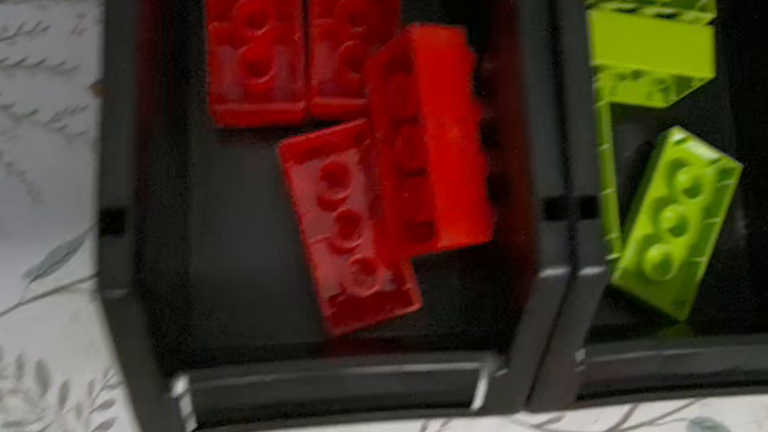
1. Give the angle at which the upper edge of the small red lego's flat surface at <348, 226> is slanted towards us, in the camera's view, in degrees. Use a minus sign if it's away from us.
-6
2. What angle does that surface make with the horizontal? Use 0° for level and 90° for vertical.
8°
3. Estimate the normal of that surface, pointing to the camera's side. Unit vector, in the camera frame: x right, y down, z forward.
[0.02, -0.12, -0.99]
